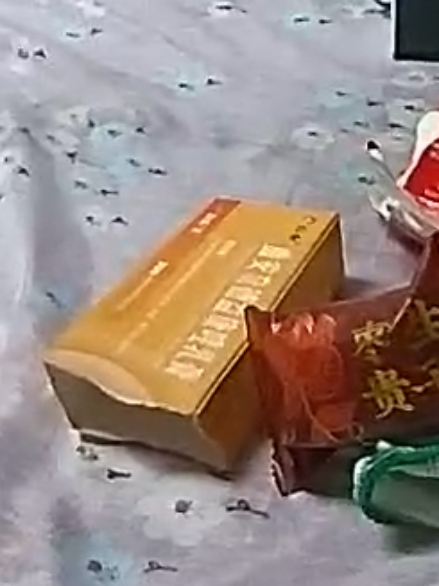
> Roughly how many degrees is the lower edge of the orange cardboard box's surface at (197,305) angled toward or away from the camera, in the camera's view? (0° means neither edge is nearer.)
Toward by 54 degrees
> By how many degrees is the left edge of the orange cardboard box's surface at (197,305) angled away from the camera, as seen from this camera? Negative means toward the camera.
5
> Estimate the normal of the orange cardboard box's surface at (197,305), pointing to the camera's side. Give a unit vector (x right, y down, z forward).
[-0.04, -0.82, -0.57]
